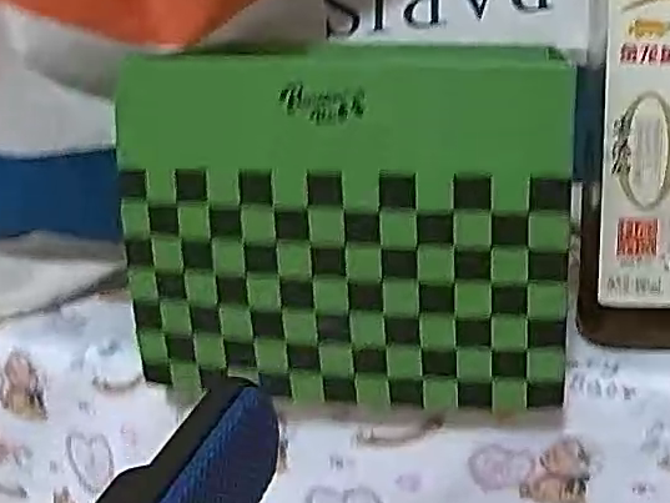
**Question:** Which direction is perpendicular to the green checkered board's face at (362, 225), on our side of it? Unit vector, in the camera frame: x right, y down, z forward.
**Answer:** [-0.22, 0.31, -0.92]

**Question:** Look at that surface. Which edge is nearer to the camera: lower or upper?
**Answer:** Upper

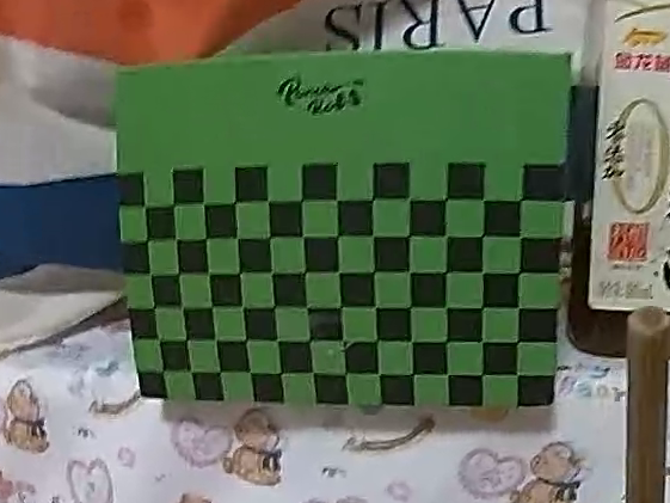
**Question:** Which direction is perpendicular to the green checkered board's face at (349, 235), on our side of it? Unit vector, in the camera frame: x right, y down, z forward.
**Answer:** [-0.22, 0.23, -0.95]

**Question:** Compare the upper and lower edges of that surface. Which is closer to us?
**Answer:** Upper

